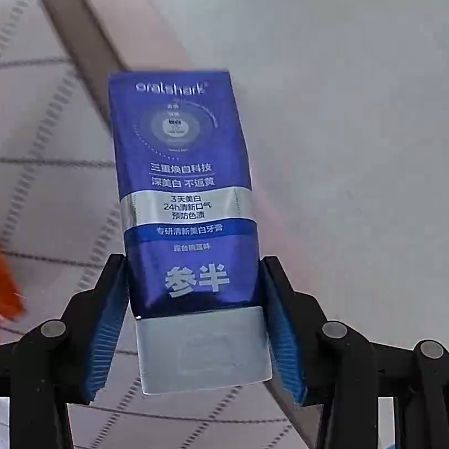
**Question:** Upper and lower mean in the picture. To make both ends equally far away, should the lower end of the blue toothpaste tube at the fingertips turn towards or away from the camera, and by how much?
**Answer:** Turn it 1 deg away from the camera

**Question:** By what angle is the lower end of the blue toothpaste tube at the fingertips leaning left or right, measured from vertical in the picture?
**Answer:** 5 deg right

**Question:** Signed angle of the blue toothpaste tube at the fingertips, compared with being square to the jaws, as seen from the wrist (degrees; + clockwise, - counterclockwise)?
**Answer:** -6

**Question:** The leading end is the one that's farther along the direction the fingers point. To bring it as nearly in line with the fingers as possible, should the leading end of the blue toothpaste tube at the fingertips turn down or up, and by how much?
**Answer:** Turn it 66 deg down

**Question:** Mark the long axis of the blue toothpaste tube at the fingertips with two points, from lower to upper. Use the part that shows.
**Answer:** [205, 391] and [175, 64]

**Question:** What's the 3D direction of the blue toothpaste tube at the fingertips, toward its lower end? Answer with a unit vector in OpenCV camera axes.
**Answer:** x=0.10, y=1.00, z=-0.02

